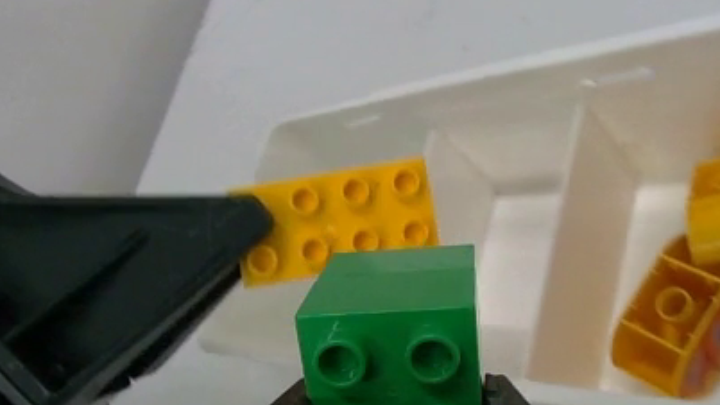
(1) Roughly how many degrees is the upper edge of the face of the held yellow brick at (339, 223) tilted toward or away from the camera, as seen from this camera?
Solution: Away from the camera by 4°.
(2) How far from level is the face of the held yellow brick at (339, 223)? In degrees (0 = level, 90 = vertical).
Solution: 53°.
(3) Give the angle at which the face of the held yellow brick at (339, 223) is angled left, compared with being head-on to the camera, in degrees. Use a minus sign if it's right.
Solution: -1
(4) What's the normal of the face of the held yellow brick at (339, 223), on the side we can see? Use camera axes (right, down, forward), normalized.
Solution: (0.04, -0.10, -0.99)
